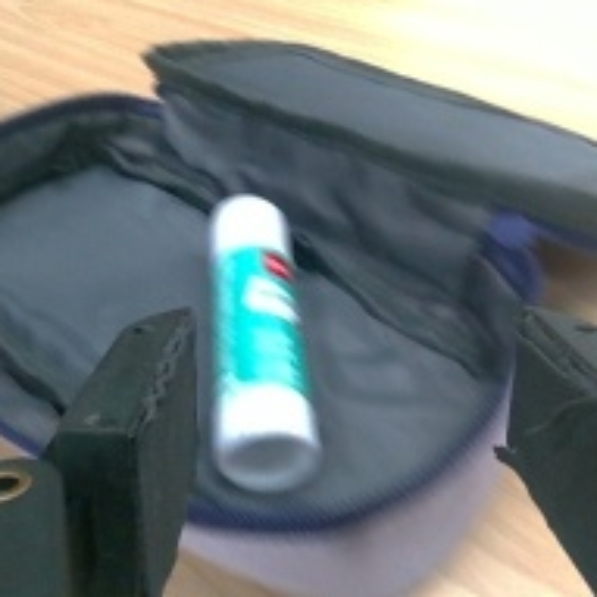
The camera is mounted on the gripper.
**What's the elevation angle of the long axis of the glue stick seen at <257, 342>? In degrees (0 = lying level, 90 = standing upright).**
0 degrees

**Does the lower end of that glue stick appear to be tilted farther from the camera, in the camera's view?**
no

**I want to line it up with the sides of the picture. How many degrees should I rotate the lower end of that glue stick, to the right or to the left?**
turn it to the left by 4 degrees

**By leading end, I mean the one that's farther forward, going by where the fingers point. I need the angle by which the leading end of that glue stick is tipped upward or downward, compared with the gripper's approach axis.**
upward by 29 degrees

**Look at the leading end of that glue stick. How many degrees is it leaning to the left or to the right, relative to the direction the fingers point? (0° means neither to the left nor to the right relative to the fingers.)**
to the left by 6 degrees

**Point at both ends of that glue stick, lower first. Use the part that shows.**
<268, 491> and <247, 194>

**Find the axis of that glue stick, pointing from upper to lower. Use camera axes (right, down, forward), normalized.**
x=0.09, y=0.70, z=-0.71

